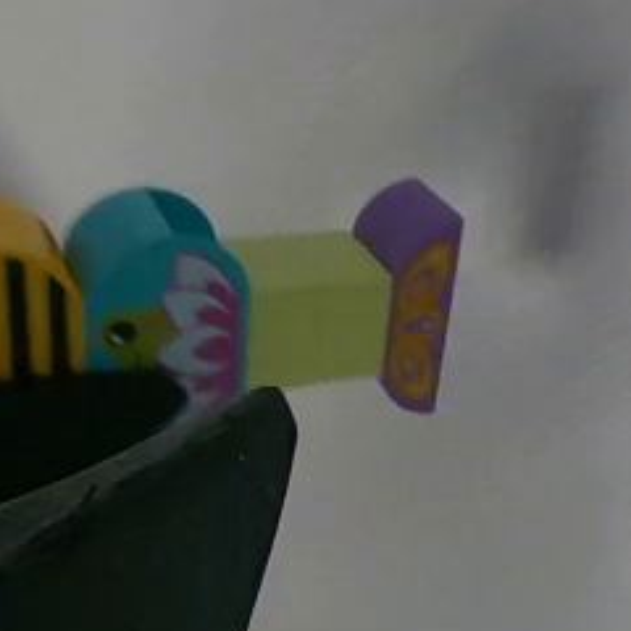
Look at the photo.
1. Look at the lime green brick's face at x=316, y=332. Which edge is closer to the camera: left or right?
the left edge
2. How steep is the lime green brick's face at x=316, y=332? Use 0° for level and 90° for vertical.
55°
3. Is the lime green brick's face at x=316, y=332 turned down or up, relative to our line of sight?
down
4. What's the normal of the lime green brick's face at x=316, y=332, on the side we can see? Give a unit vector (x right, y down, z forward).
x=0.21, y=0.49, z=-0.85
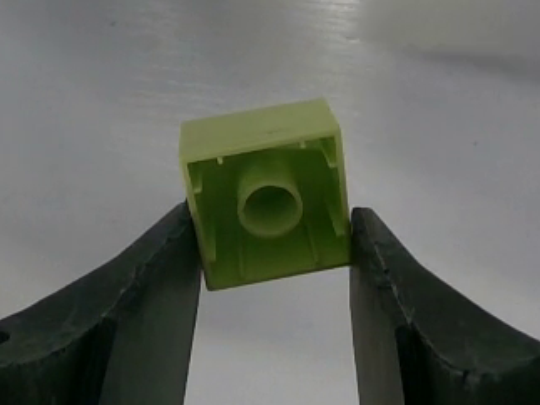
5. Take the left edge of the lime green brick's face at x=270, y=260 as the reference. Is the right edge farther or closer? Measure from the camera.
farther
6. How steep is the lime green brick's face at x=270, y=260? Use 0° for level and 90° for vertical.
34°
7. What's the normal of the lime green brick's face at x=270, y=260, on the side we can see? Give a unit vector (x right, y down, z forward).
x=0.17, y=0.36, z=-0.91
